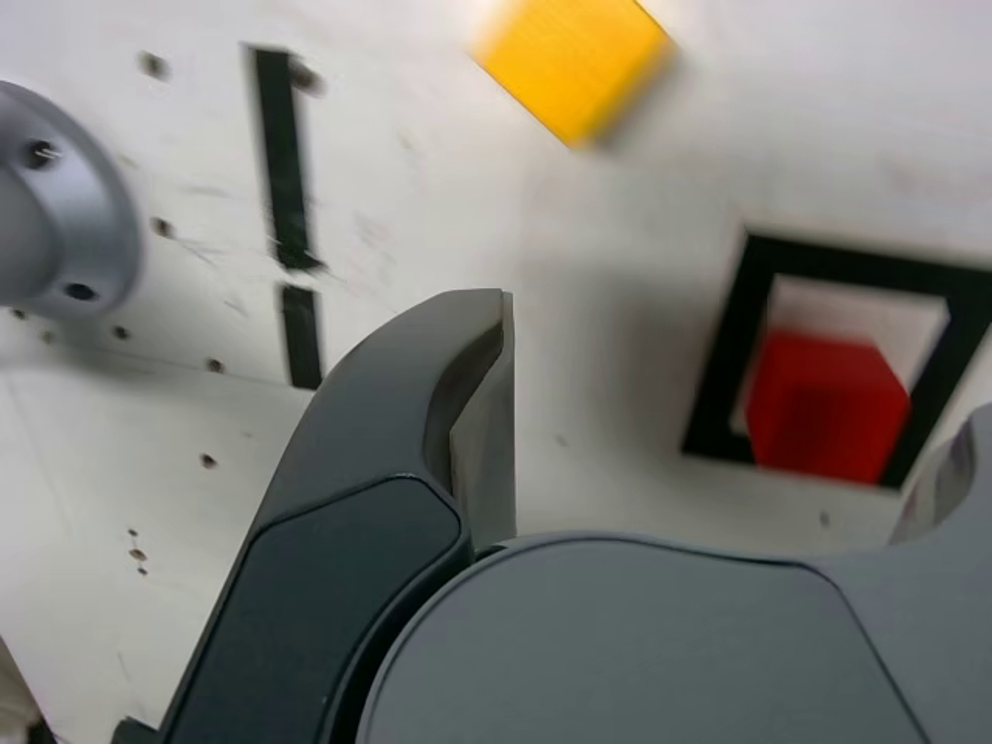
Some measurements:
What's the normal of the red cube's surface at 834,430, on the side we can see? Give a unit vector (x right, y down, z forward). (-0.22, 0.48, -0.85)
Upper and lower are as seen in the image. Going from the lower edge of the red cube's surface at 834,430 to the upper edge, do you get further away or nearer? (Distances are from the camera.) Nearer
